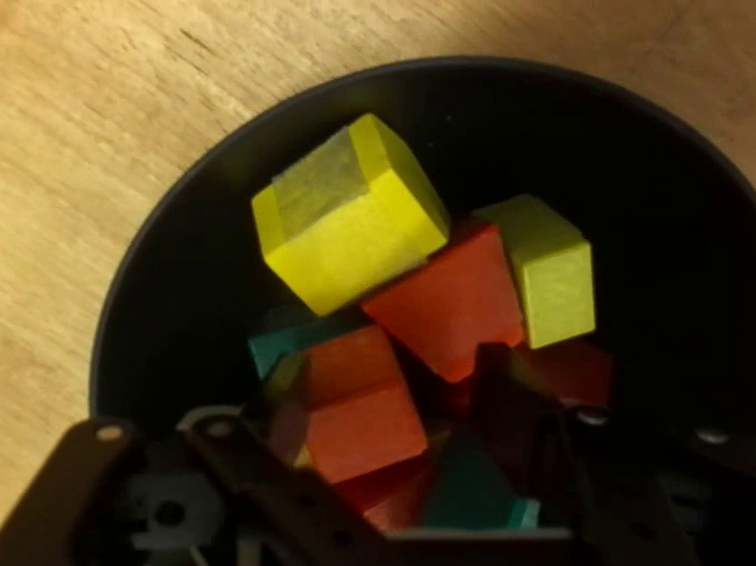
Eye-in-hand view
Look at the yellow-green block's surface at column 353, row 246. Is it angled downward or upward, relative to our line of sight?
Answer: down
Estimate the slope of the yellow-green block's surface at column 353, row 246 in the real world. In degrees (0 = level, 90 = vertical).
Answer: 30 degrees
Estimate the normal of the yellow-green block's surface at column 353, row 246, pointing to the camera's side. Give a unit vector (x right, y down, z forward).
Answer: x=0.11, y=0.69, z=-0.72
